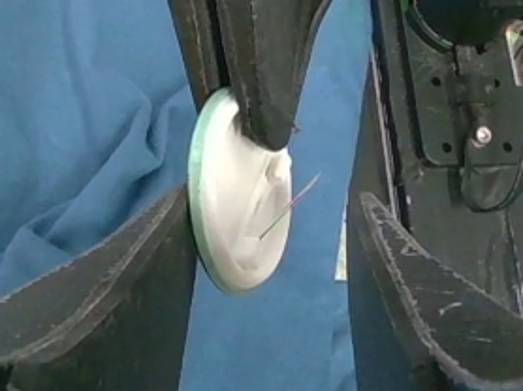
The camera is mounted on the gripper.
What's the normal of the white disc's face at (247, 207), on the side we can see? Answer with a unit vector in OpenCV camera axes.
[0.88, -0.01, -0.48]

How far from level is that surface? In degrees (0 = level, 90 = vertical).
48 degrees.

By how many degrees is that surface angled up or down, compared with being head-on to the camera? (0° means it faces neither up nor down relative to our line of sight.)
0 degrees.

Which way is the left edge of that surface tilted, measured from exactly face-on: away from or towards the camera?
Towards.

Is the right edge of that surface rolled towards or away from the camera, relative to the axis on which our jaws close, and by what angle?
65 degrees away.

